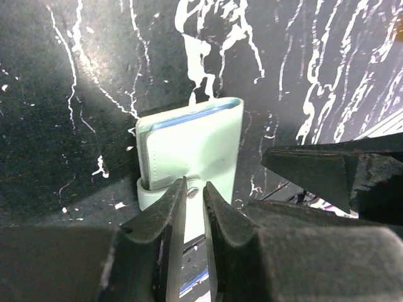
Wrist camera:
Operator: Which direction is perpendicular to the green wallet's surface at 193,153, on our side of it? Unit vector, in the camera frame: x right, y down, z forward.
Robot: (0.60, 0.45, -0.66)
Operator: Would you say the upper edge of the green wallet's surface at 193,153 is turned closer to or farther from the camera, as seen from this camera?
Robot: Closer.
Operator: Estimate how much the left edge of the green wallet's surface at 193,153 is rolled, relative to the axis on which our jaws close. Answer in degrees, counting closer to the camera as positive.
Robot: 36
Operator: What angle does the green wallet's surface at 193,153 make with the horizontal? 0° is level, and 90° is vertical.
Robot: 2°.
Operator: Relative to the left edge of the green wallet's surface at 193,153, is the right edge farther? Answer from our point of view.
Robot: Yes.
